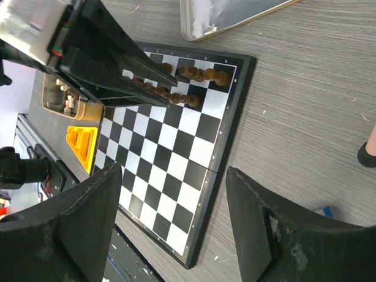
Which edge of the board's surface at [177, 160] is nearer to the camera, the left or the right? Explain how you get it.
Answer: Normal (right, down, forward): x=-0.64, y=-0.02, z=-0.77
Result: Right.
